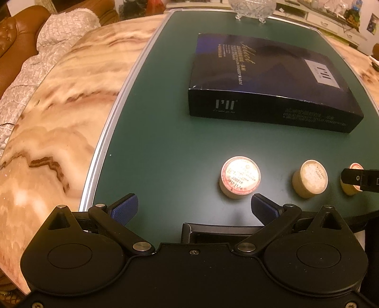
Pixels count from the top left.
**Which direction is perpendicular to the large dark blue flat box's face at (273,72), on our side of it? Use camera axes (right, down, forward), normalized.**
(-0.06, -0.46, -0.89)

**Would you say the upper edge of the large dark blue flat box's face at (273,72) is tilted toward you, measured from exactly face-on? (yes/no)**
No

